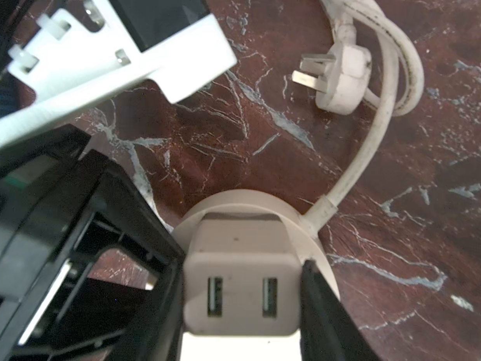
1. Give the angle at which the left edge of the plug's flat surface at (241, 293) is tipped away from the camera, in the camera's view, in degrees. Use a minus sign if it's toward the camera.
0
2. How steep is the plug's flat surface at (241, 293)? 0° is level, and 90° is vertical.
9°
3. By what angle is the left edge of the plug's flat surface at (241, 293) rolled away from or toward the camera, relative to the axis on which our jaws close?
0°
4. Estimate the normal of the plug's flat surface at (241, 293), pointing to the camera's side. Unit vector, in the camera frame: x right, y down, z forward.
(-0.01, 0.07, -1.00)
